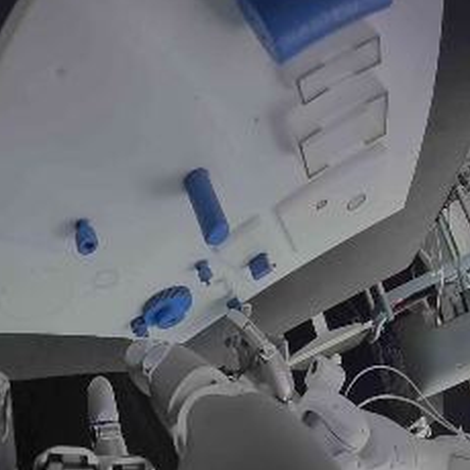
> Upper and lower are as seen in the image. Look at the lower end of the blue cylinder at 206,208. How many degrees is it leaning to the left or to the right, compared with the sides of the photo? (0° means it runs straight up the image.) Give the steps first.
Ends: lower 220,243; upper 192,172
Result: to the right by 21 deg
